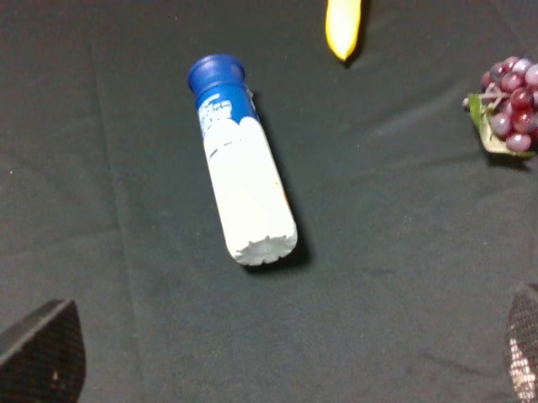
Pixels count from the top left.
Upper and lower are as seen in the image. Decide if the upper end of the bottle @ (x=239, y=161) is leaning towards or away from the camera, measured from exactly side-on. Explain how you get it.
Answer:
Ends: upper (x=208, y=55); lower (x=269, y=263)
Axis, lower to upper (right, down, forward): (-0.26, -0.85, 0.46)
Result: away
